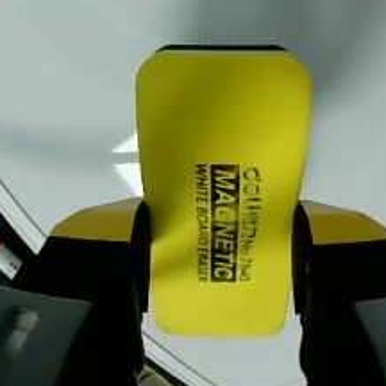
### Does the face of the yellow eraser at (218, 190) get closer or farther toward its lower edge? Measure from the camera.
farther

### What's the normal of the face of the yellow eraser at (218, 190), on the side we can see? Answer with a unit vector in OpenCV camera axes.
(-0.10, 0.47, -0.88)

